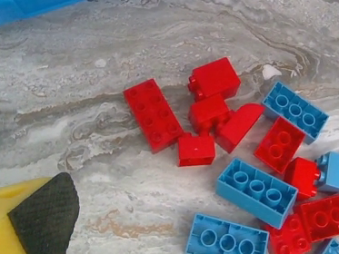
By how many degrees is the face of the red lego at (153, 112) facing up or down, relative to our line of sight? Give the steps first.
Normal (right, down, forward): x=0.00, y=-0.31, z=-0.95
Result: up by 21°
